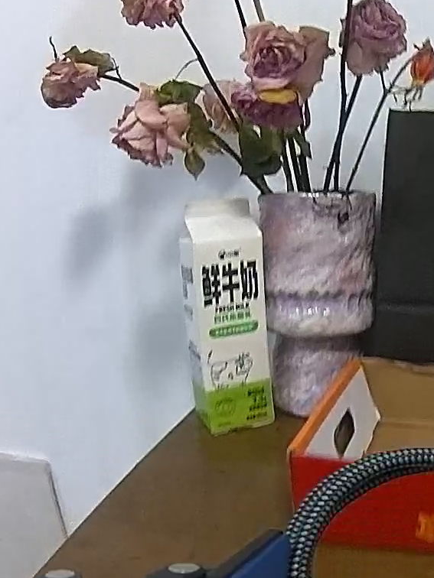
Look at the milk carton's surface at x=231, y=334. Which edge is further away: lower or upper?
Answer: Lower.
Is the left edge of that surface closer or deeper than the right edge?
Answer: Closer.
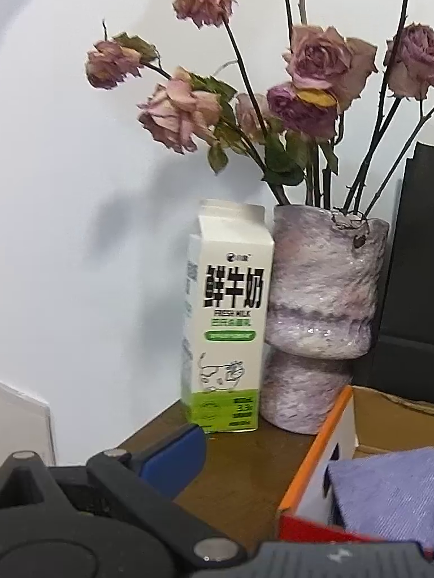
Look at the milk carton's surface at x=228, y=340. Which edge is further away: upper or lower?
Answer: Lower.
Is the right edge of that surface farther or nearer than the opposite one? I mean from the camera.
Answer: Farther.
